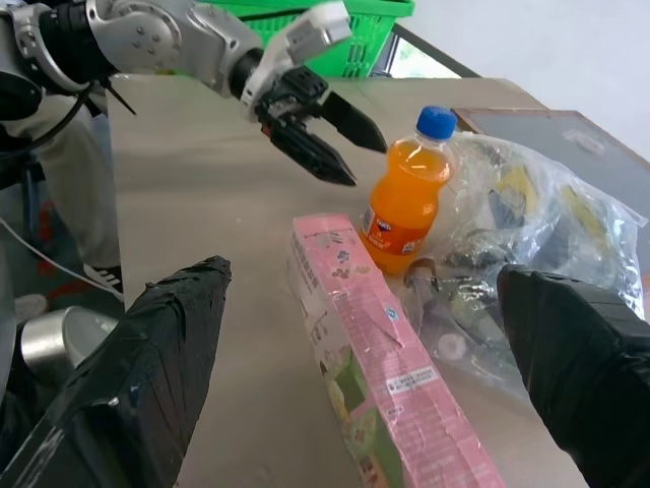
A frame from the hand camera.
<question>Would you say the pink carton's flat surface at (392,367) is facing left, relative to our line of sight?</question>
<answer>no</answer>
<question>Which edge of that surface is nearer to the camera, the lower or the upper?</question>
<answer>lower</answer>
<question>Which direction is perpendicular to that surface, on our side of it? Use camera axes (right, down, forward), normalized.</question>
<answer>[0.11, -0.67, -0.73]</answer>
